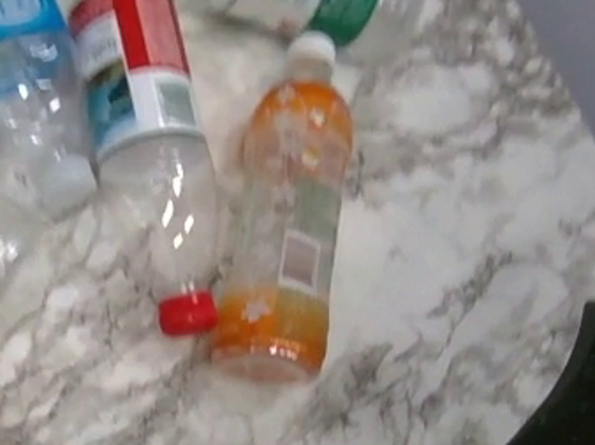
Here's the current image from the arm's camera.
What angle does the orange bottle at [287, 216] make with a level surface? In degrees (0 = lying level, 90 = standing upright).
0°
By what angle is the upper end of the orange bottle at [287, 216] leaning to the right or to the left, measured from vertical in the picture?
Right by 8°
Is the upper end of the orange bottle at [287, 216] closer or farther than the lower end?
Farther
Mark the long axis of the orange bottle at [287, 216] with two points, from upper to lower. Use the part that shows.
[315, 32] and [263, 381]
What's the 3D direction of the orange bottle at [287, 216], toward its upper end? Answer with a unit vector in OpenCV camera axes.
(0.11, -0.86, 0.49)
